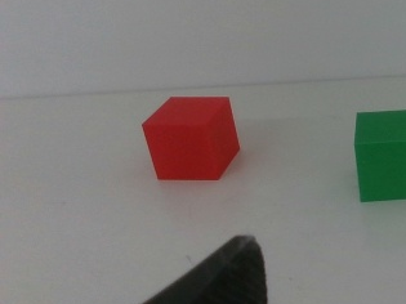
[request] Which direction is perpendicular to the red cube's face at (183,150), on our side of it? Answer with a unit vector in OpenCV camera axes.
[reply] x=-0.37, y=0.53, z=-0.76
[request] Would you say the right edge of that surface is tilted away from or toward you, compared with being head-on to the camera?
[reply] Toward
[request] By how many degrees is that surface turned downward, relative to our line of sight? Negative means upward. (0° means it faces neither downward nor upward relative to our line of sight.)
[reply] 35
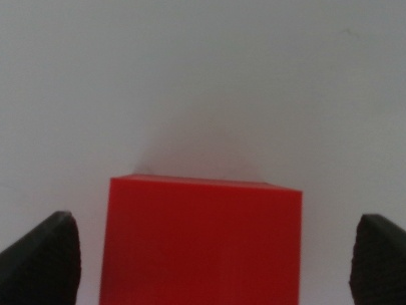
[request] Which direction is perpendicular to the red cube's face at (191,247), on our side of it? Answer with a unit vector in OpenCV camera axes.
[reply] x=0.09, y=-0.02, z=-1.00
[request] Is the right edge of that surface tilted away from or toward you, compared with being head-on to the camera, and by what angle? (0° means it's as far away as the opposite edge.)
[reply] Away by 4 degrees
